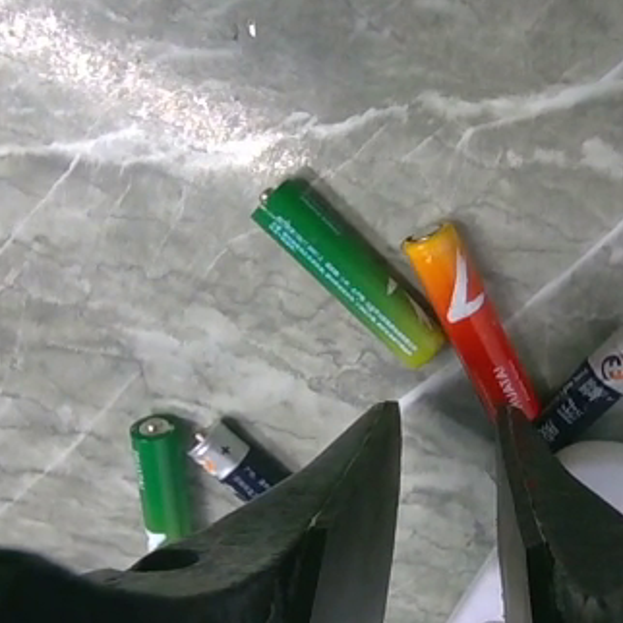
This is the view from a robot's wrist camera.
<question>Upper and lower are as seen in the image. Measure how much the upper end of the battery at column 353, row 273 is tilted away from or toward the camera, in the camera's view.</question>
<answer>toward the camera by 5°</answer>
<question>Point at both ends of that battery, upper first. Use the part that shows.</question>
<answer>column 270, row 187 and column 433, row 355</answer>
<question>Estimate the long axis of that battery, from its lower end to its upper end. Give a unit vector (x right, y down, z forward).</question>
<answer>x=-0.70, y=-0.71, z=-0.09</answer>
